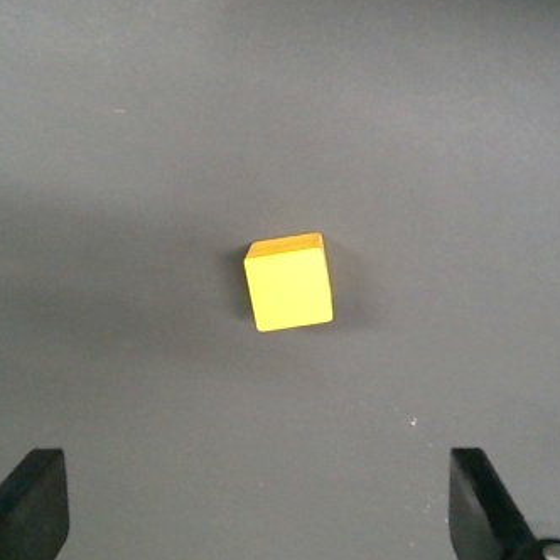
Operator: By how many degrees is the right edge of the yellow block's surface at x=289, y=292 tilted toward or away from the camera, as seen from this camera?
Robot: 0°.
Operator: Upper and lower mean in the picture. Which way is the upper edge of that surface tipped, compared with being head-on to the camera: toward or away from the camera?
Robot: Toward.
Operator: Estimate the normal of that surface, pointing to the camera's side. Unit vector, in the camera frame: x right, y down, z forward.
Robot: (-0.01, 0.25, -0.97)
